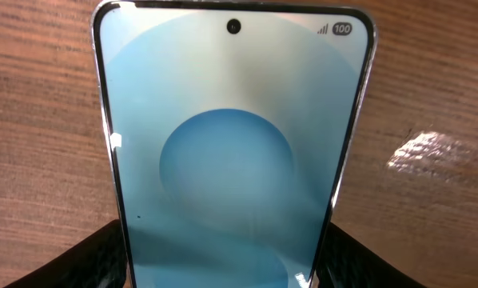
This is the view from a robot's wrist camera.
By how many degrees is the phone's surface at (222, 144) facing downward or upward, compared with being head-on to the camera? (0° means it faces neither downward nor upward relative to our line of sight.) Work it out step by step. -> Normal (right, down, forward): (0.08, 0.36, -0.93)
Result: 21° down
